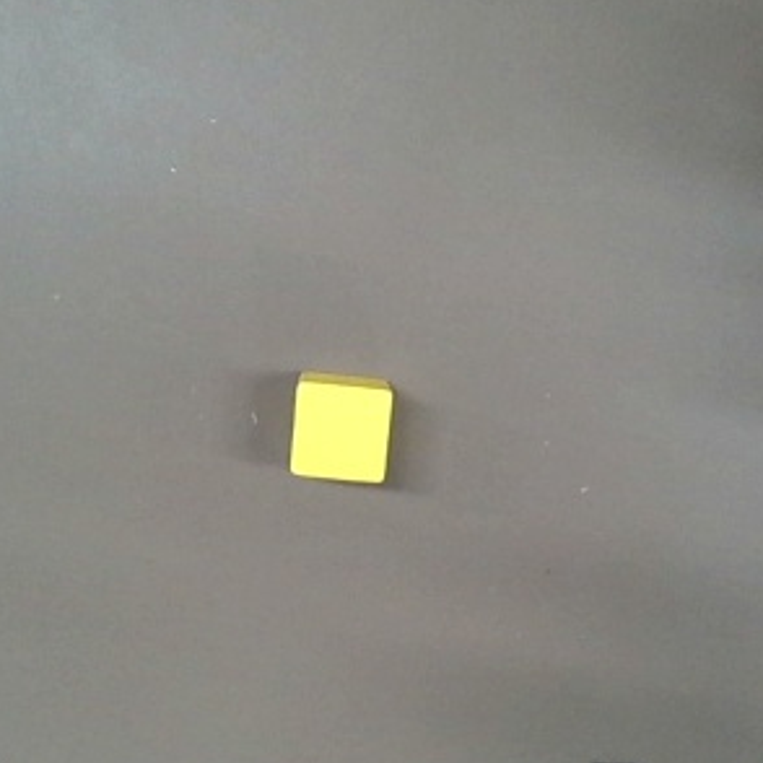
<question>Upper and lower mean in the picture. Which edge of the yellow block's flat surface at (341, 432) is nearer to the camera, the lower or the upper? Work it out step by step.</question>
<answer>Normal (right, down, forward): (0.02, 0.12, -0.99)
Result: upper</answer>
